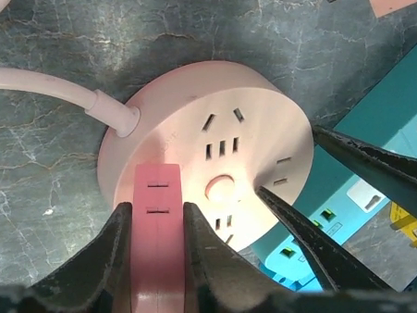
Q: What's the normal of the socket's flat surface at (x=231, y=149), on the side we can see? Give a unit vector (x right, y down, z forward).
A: [0.44, 0.51, -0.74]
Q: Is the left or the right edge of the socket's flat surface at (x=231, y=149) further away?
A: The right edge
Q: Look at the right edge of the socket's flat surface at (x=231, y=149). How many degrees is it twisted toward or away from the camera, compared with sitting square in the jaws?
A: Away from the camera by 20 deg
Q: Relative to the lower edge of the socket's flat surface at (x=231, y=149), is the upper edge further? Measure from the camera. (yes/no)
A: No
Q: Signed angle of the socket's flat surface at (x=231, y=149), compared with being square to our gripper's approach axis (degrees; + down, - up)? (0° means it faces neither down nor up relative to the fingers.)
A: -17
